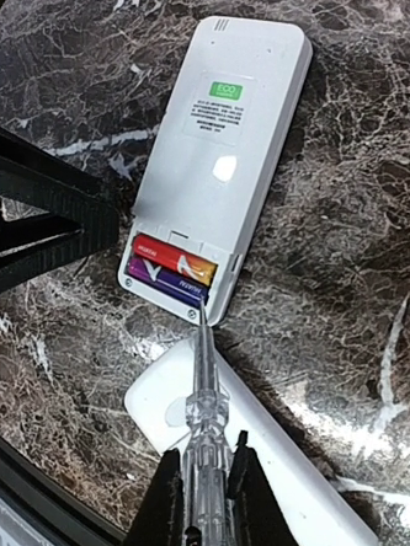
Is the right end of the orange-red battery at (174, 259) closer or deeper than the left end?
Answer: closer
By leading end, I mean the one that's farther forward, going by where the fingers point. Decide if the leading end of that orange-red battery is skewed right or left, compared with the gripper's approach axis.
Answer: left
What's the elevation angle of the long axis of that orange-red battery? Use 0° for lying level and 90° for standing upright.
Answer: 1°
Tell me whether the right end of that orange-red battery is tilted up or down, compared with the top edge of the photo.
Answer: down
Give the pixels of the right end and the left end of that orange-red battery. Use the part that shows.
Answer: (214, 276) and (134, 241)
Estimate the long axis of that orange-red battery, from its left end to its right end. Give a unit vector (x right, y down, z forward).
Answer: [0.83, 0.36, -0.42]
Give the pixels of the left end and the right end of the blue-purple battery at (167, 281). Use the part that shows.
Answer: (128, 263) and (206, 300)
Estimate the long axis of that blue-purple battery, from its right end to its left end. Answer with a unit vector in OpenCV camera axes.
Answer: [-0.83, -0.37, 0.42]
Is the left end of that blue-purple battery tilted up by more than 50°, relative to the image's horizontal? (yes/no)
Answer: no
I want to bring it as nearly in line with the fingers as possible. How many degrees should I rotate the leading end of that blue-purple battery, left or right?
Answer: turn it right by 57°
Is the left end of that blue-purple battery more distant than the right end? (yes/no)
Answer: yes
